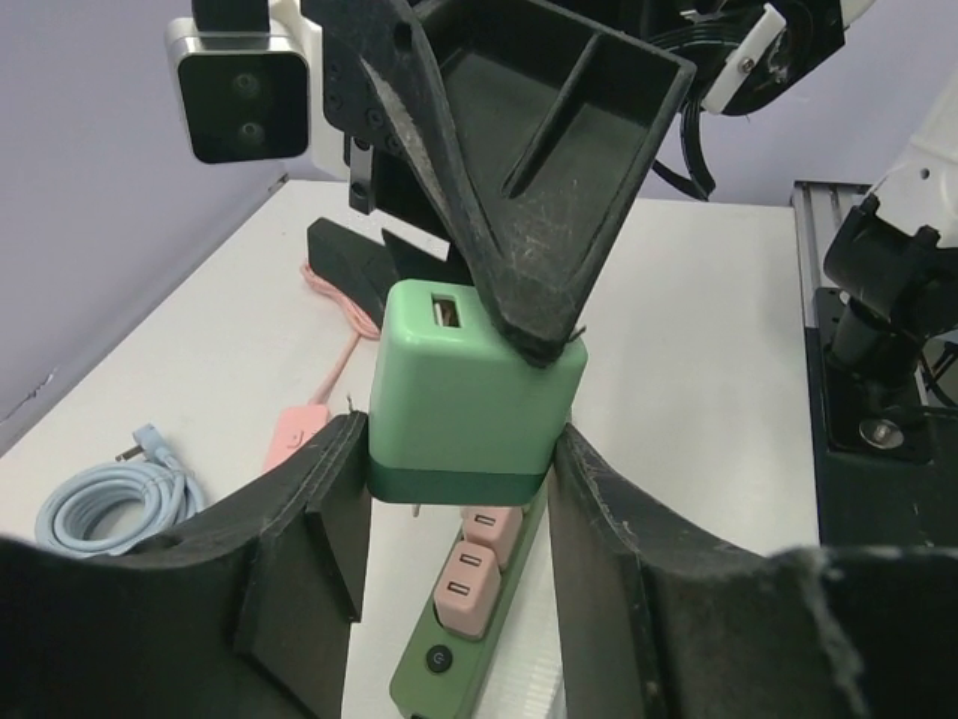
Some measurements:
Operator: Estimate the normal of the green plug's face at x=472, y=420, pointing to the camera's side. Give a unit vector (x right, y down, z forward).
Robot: [0.09, 0.54, -0.84]
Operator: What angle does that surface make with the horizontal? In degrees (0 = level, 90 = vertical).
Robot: 79 degrees.
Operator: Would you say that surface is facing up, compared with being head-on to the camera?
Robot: No.
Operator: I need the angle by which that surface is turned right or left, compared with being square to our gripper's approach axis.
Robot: Right by 7 degrees.
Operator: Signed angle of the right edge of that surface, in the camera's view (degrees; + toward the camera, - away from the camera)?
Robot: -6
